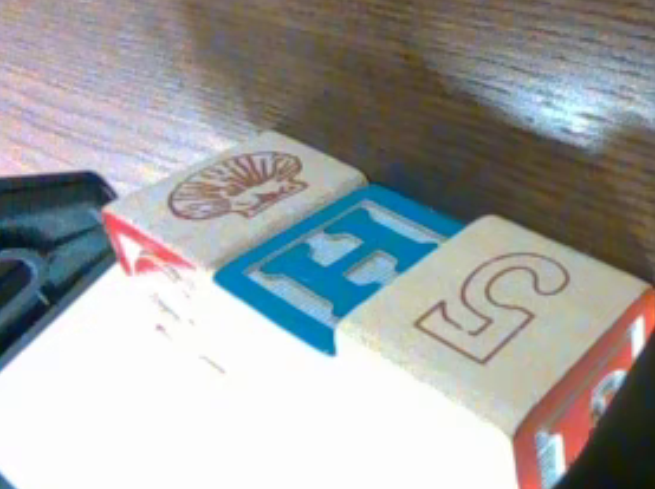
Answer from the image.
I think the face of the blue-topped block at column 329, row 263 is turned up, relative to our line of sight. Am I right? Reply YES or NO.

YES

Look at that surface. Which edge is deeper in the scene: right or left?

the left edge

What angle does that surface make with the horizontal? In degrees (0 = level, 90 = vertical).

89°

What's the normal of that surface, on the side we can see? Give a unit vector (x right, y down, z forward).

x=-0.23, y=-0.79, z=-0.57

